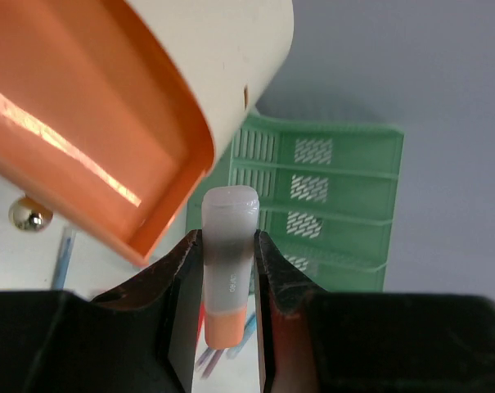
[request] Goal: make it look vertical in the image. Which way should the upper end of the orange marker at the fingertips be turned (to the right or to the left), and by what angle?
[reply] turn it to the left by 3°
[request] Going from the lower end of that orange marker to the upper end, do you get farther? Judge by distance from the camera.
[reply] nope
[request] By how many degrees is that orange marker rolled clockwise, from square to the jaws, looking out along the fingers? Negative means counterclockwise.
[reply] 4
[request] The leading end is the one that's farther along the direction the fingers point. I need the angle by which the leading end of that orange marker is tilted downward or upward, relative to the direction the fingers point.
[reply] upward by 73°
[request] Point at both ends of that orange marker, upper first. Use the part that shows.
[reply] (231, 185) and (222, 355)
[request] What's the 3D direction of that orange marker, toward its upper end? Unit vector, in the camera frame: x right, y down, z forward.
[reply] x=0.07, y=-0.84, z=-0.54
